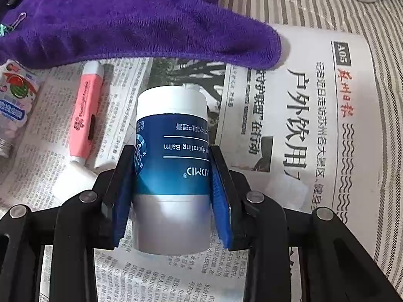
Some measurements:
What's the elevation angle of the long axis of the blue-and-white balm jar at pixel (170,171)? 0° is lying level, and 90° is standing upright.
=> 8 deg
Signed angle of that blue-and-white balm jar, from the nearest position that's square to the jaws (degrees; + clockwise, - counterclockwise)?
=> 2
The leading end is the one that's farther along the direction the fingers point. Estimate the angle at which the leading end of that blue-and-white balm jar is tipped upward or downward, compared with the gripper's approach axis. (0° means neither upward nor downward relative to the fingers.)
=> 54 deg up
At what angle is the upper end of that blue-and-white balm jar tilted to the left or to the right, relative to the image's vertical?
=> 2 deg right
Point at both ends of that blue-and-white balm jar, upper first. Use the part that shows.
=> (173,86) and (167,255)
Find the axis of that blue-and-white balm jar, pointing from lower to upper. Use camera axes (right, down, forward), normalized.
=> (0.00, -0.99, 0.12)
